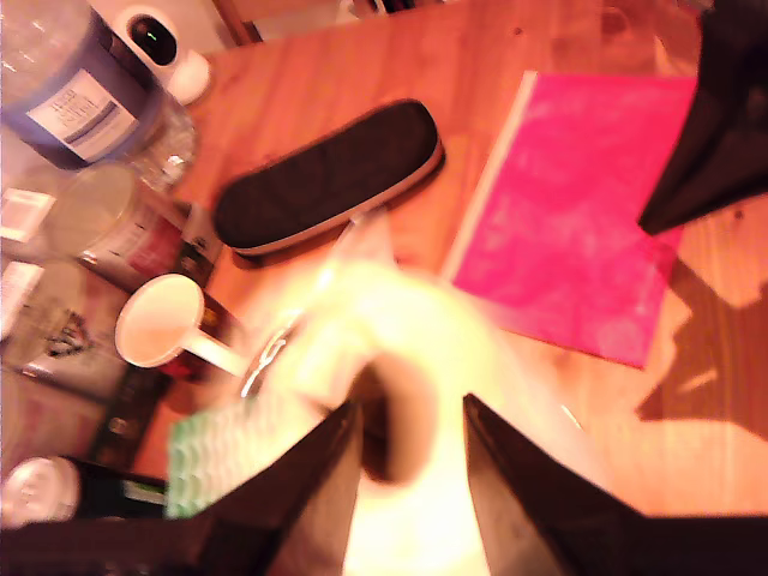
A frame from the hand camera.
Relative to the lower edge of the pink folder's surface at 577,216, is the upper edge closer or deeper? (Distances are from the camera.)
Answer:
Deeper.
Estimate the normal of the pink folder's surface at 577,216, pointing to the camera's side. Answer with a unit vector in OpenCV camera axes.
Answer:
(-0.37, -0.45, -0.81)
